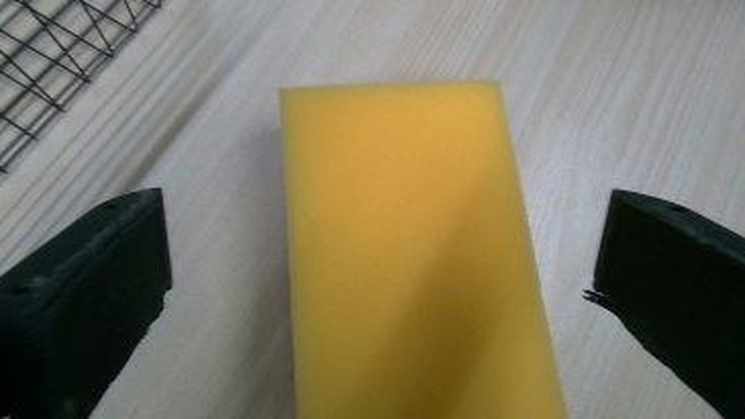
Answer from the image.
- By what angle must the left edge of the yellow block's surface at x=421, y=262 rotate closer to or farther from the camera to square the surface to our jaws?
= turn it 4 degrees farther from the camera
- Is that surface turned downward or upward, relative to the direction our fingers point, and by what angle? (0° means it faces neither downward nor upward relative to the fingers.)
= 35 degrees up
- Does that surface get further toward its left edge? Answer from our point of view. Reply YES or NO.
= NO
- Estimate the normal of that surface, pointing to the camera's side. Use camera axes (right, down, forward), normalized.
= x=0.14, y=-0.20, z=-0.97
